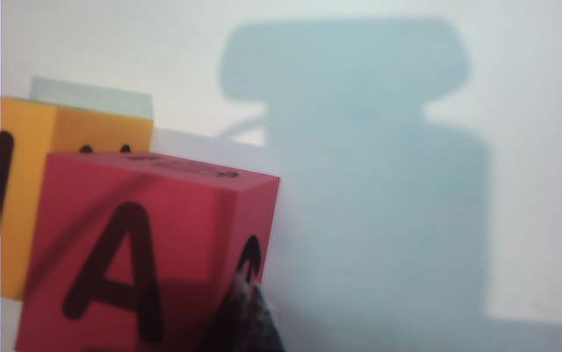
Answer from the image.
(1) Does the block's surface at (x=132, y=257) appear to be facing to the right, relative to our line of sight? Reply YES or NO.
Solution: NO
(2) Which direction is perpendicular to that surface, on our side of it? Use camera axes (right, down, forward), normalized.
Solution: (-0.16, 0.02, -0.99)
